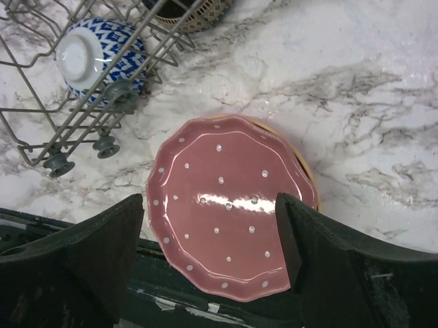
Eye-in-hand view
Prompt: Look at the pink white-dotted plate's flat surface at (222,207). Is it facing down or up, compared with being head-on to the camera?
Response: Down.

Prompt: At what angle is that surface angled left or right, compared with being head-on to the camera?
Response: 27° left.

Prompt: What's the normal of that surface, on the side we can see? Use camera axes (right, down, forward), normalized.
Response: (-0.45, 0.12, -0.89)

